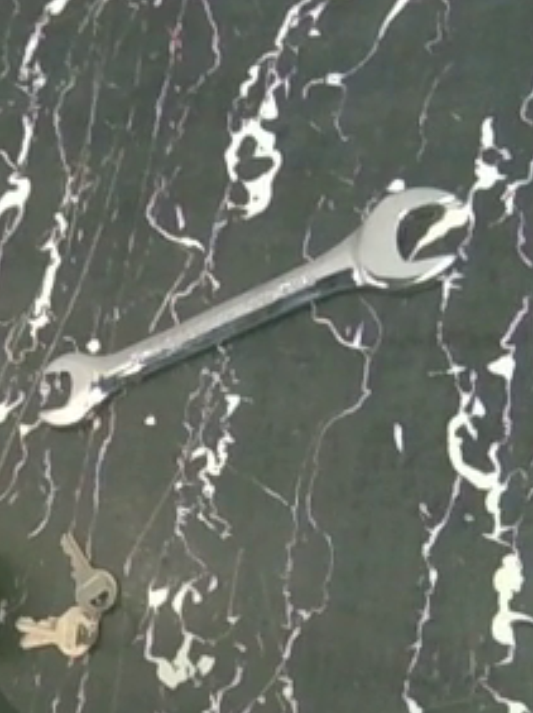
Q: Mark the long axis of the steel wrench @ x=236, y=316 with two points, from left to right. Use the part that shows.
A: x=33, y=407 and x=467, y=213
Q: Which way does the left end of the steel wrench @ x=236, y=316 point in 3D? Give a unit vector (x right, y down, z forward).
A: [-0.87, 0.36, 0.35]
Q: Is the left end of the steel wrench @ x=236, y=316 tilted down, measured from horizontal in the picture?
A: Yes
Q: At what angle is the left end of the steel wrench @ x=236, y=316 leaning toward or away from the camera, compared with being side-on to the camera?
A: 22° away from the camera
